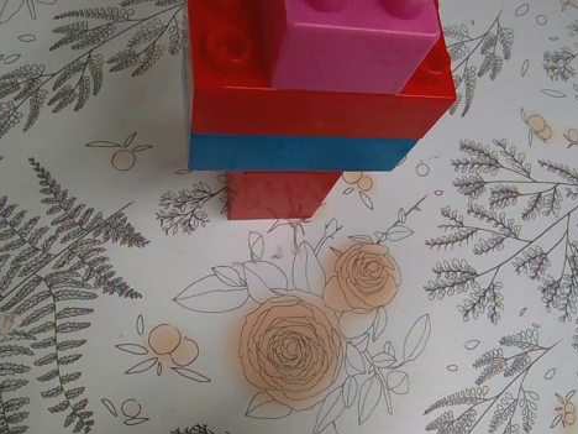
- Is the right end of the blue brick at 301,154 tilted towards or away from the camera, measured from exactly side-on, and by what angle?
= away from the camera by 17°
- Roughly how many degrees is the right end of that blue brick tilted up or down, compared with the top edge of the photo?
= down by 1°
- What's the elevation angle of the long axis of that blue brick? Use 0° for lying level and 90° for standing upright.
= 0°
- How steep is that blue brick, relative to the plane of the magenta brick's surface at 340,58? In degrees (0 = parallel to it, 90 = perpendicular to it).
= 0°
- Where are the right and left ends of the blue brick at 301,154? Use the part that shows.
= 414,156 and 188,153
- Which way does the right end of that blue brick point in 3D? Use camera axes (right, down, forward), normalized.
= [0.97, -0.02, 0.25]
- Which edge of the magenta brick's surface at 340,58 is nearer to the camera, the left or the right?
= the left edge
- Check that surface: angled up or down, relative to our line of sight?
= down
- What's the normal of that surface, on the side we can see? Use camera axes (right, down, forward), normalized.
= [0.11, 0.92, -0.37]
